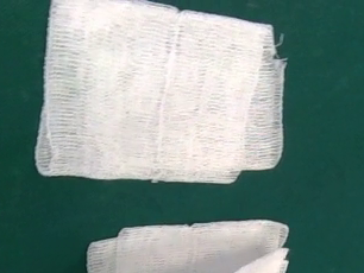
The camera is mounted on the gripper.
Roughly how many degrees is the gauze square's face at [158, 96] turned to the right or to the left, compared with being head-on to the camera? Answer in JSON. {"direction": "right", "degrees": 16}
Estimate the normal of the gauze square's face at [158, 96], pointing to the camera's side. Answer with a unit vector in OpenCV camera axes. [0.32, 0.17, -0.93]
